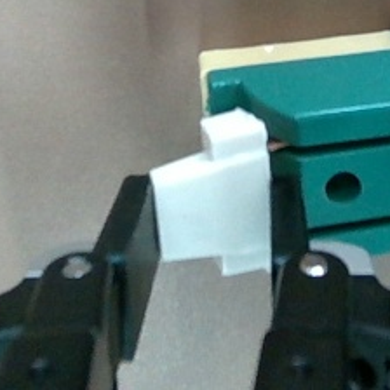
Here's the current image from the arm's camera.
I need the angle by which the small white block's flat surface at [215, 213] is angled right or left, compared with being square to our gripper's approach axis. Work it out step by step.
Normal (right, down, forward): x=0.03, y=0.46, z=-0.89
Fingers: x=0.07, y=-0.42, z=0.91
Result: 6° right.

